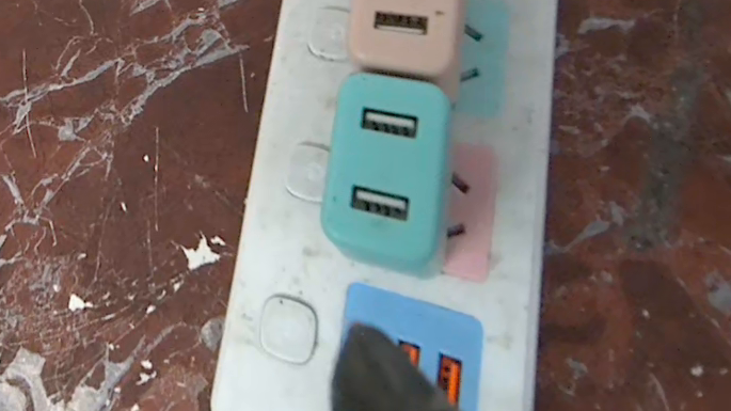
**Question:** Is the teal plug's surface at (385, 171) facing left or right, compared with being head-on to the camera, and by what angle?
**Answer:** 3 deg left

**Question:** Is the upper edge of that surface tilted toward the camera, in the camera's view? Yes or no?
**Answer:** no

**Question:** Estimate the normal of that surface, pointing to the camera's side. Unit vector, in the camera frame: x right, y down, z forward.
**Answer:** [-0.08, -0.12, -0.99]

